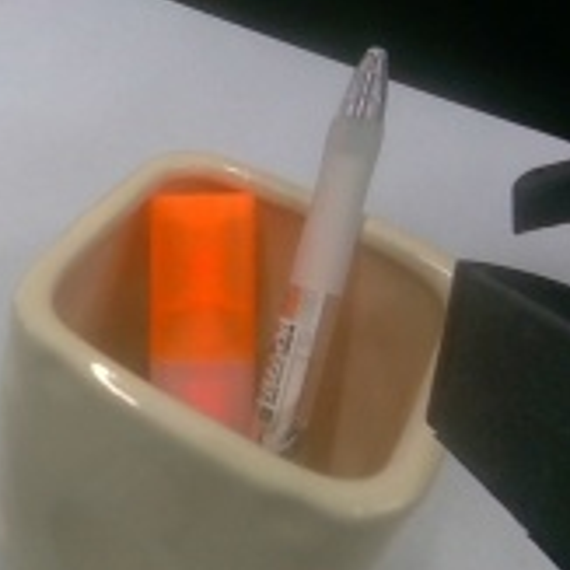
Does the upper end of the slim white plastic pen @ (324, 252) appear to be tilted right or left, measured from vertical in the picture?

right

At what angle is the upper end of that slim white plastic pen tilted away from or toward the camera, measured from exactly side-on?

2 deg toward

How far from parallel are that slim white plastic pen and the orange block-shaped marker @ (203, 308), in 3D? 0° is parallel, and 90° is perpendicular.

17 deg

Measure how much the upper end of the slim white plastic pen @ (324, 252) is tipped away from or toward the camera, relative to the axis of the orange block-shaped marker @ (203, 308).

2 deg away

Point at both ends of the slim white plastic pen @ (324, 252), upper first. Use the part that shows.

(381, 47) and (269, 448)

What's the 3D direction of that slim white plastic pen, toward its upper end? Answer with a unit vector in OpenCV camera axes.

(0.26, -0.96, -0.09)

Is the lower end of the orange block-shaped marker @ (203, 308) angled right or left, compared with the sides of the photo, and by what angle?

3 deg right

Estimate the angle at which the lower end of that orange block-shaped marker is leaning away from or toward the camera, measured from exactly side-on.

8 deg away

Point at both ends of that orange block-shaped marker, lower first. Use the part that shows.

(209, 432) and (198, 187)

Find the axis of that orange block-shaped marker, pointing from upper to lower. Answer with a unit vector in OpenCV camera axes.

(0.03, 0.99, 0.10)

